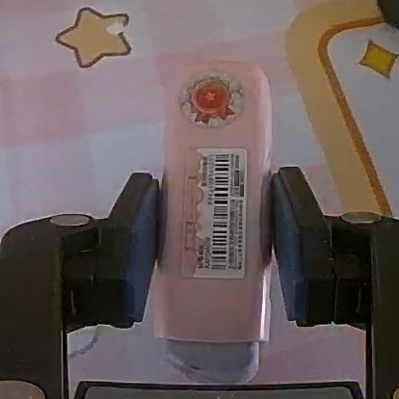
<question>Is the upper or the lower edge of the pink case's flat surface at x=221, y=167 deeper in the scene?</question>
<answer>upper</answer>
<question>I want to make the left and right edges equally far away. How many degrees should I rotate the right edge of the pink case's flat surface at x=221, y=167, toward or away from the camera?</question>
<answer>turn it 2° away from the camera</answer>
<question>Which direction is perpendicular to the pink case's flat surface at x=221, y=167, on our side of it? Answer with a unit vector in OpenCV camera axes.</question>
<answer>x=-0.06, y=-0.28, z=-0.96</answer>
